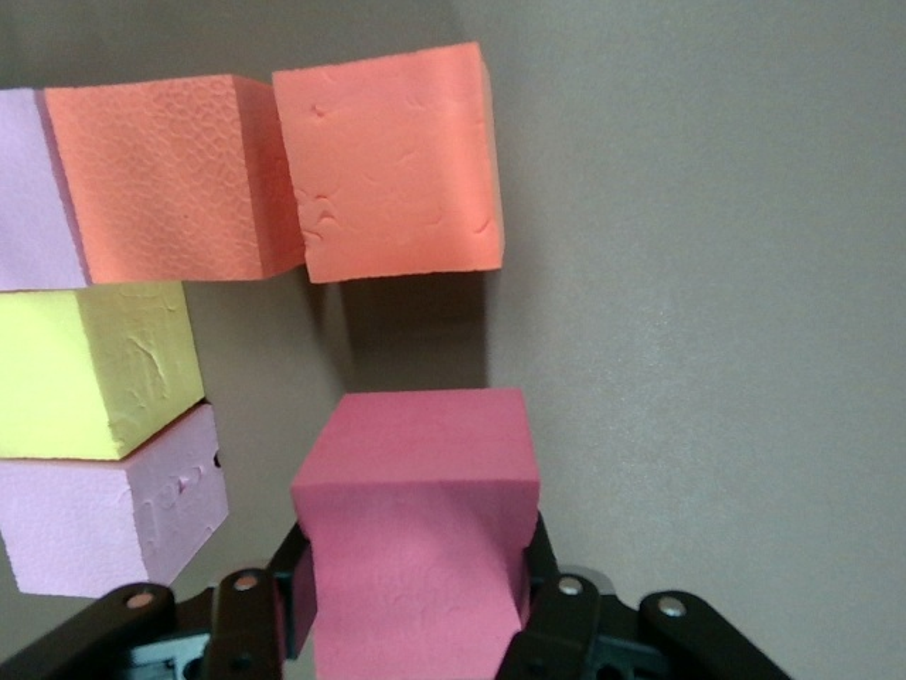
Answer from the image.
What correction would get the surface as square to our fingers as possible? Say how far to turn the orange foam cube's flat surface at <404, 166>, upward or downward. Turn it up by 11 degrees
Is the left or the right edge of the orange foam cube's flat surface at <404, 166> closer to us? Right
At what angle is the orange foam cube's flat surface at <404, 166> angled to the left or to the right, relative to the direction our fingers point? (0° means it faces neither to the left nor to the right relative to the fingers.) Left by 7 degrees
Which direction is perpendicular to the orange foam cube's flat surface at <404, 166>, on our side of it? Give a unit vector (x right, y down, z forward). [-0.12, 0.27, -0.96]
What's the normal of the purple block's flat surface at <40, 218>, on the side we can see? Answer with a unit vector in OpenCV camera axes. [-0.14, 0.26, -0.96]
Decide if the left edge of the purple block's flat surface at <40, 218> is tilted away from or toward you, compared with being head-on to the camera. Away
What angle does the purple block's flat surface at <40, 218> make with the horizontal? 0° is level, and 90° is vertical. 2 degrees
